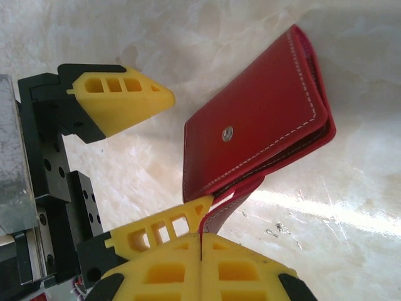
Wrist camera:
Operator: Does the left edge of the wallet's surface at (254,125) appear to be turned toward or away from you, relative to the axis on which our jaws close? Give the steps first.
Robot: Normal (right, down, forward): x=-0.82, y=-0.32, z=-0.47
Line between the fingertips: x=1.00, y=0.00, z=0.00
Result: Away from me.
